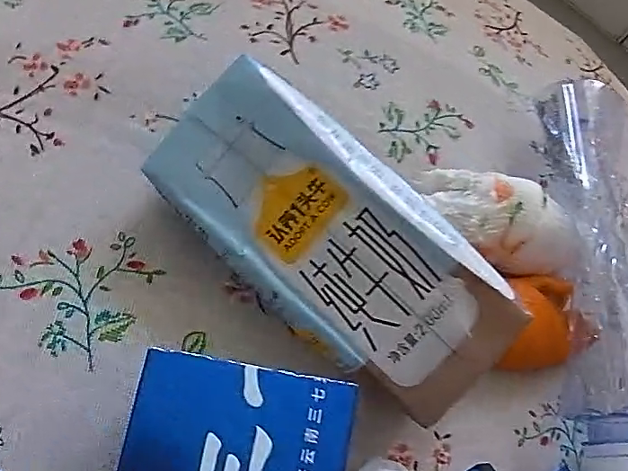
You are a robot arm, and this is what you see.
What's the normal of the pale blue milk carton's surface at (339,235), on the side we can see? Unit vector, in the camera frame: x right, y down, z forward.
x=-0.10, y=0.00, z=-1.00
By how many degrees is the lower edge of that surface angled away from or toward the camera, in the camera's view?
0°.
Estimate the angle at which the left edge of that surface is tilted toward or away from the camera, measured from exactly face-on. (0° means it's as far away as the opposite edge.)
Away from the camera by 3°.
